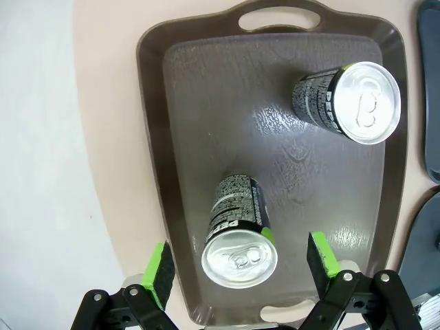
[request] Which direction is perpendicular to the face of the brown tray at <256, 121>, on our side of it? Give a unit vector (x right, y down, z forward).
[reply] [-0.03, 0.28, -0.96]
